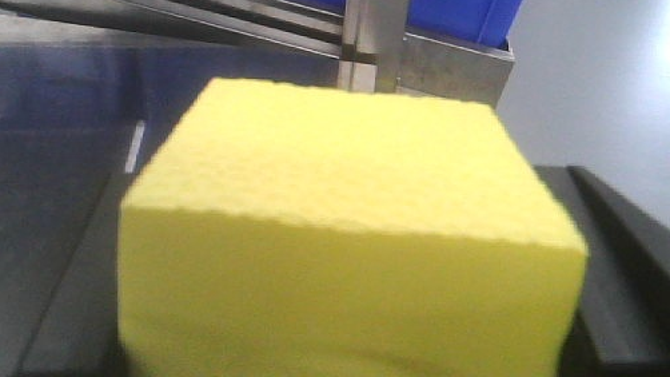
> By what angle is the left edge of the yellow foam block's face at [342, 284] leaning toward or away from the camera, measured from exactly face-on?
1° away.
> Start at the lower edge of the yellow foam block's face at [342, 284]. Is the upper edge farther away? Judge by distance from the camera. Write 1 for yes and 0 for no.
0
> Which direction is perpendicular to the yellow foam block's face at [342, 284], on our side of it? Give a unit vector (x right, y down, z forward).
[-0.02, 0.57, -0.82]
